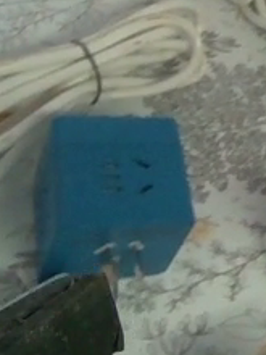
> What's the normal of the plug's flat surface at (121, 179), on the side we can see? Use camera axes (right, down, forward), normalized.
x=0.20, y=-0.49, z=-0.85
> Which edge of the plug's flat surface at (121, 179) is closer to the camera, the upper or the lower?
the lower edge
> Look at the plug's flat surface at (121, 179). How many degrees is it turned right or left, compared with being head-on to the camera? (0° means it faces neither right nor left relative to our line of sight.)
12 degrees right
